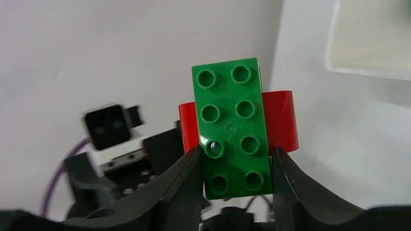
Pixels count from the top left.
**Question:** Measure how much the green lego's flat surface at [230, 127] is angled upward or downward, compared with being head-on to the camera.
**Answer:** Up by 1 degree

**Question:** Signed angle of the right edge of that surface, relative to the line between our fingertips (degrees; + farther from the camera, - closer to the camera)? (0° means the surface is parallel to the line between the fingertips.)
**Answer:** 0

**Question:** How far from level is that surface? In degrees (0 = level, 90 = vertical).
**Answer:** 72 degrees

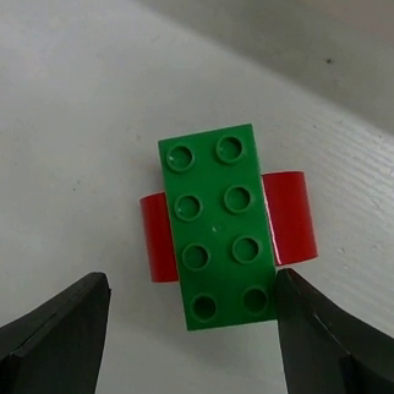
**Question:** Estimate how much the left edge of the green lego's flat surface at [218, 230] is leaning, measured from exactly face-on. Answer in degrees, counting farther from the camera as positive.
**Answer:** 6

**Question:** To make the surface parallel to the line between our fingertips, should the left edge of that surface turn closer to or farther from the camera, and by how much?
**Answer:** Turn it closer to the camera by 7 degrees

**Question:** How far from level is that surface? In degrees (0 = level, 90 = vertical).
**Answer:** 1 degree

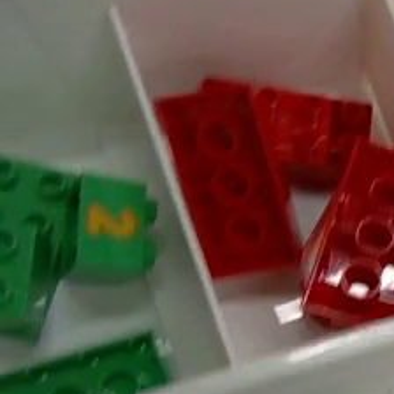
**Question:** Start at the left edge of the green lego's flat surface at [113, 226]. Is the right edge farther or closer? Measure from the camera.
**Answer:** Farther

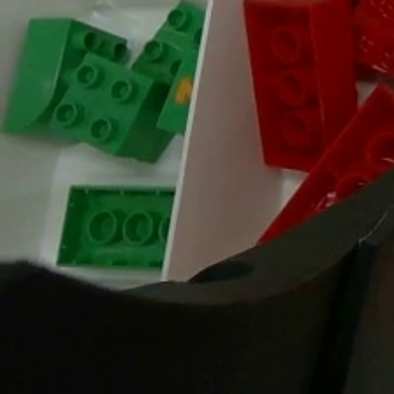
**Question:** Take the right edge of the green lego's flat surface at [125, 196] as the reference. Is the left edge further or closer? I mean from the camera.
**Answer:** Further

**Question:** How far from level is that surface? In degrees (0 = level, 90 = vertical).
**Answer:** 4 degrees

